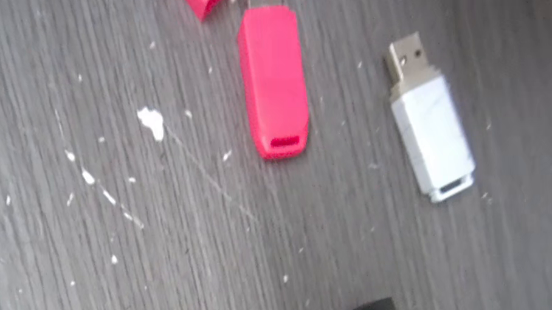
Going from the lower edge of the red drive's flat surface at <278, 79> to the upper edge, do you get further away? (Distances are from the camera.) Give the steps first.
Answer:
Normal (right, down, forward): [0.34, -0.38, -0.86]
Result: yes
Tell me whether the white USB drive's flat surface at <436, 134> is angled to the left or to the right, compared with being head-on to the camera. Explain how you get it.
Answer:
Normal (right, down, forward): [0.31, -0.34, -0.89]
Result: to the right
